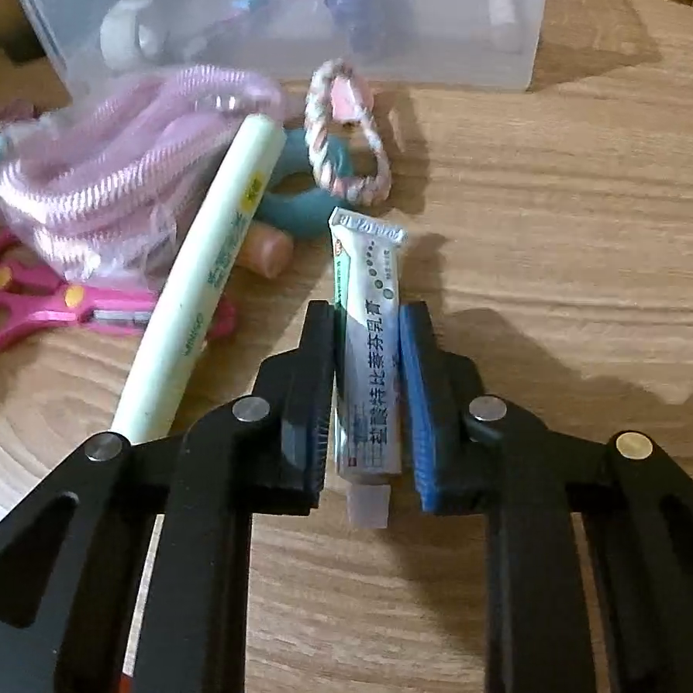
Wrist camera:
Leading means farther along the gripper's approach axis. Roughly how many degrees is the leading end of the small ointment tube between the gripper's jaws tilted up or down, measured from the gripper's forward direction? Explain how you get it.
Ends: upper [364, 208]; lower [372, 499]
Axis, lower to upper (right, down, forward): (-0.01, -0.97, 0.25)
Fingers: (0.03, -0.53, 0.84)
Result: 43 degrees up
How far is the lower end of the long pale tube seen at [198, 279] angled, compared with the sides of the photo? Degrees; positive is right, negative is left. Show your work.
Ends: lower [137, 445]; upper [270, 116]
Result: -22
